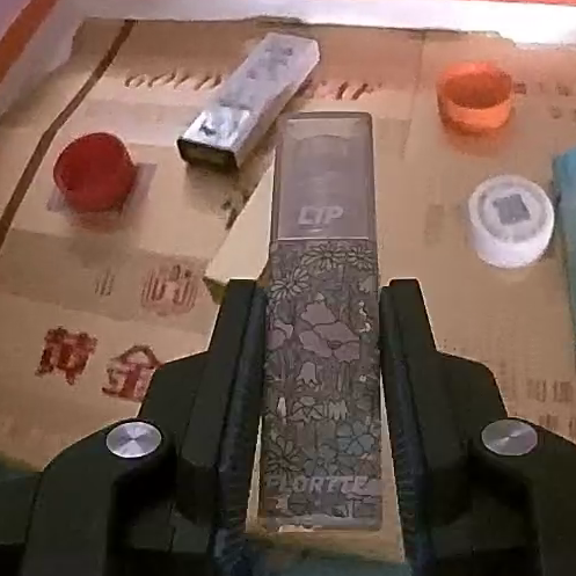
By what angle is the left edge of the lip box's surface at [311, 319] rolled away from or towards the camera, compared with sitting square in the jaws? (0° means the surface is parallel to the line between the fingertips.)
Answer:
away by 2°
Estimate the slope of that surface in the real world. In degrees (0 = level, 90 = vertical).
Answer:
7°
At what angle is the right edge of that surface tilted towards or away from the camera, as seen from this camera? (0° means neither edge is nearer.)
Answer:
towards by 4°
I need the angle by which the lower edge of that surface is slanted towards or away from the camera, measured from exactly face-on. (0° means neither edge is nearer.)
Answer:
towards by 23°
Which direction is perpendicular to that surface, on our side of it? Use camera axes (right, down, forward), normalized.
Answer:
(-0.09, -0.42, -0.90)
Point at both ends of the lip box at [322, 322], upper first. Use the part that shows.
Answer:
[328, 110] and [316, 533]
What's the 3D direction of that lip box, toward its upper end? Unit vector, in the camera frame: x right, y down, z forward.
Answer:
(0.05, -0.91, 0.41)
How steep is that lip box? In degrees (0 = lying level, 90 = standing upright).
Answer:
7°
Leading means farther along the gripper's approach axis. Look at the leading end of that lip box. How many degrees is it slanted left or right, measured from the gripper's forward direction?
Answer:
right by 1°
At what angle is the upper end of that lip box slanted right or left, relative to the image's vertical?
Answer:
right by 2°
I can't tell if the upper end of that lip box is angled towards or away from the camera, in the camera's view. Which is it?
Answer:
away
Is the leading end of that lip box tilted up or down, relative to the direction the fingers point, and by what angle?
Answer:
up by 37°
